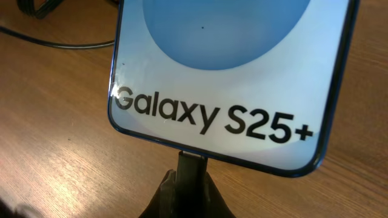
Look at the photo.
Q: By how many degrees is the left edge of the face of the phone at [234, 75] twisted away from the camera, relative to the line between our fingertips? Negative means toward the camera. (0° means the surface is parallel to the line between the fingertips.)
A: 16
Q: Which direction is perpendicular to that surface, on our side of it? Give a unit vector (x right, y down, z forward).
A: (-0.28, 0.02, -0.96)
